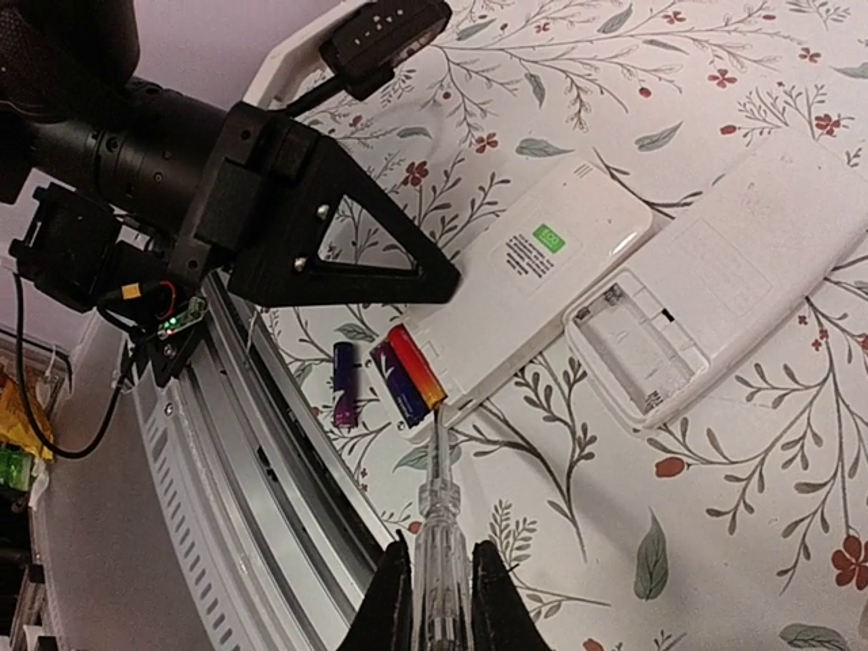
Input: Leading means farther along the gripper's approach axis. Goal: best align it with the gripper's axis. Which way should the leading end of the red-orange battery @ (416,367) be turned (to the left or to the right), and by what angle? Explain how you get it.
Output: Ends: upper (392,329); lower (440,404)
Axis, lower to upper (right, down, forward): x=-0.48, y=-0.68, z=0.55
Fingers: x=0.00, y=-0.43, z=0.90
Result: Turn it 31 deg right
